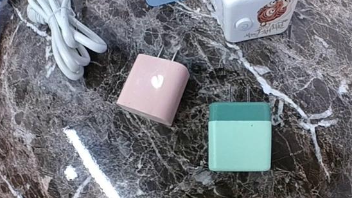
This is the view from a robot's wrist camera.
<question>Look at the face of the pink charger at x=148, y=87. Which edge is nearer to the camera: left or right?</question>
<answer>right</answer>
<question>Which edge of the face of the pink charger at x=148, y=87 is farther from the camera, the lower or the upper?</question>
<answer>upper</answer>
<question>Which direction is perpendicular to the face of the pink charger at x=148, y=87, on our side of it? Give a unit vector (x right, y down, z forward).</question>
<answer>[-0.21, -0.31, -0.93]</answer>
